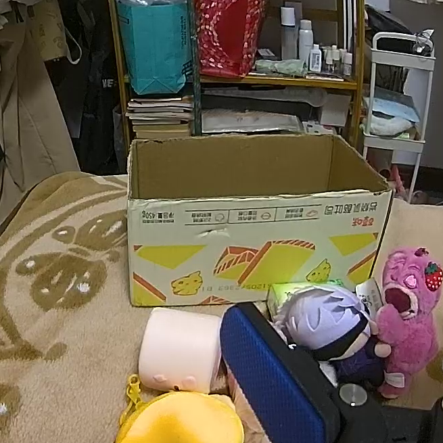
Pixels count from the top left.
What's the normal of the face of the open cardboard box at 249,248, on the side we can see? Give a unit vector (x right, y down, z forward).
[0.17, 0.54, -0.83]
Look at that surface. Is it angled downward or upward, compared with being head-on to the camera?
down
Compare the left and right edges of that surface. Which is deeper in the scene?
right
